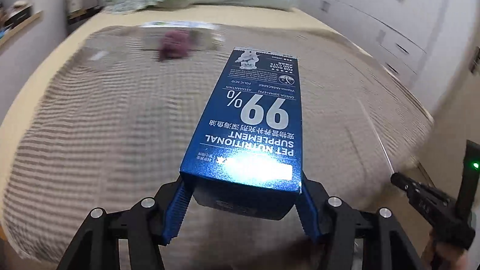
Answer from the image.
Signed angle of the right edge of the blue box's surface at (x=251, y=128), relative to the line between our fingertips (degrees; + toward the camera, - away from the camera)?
-1

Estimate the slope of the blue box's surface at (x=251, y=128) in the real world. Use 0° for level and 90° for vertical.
11 degrees

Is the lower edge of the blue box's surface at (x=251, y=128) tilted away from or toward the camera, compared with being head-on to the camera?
toward

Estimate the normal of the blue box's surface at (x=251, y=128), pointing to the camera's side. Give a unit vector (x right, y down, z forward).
(0.02, -0.56, -0.83)

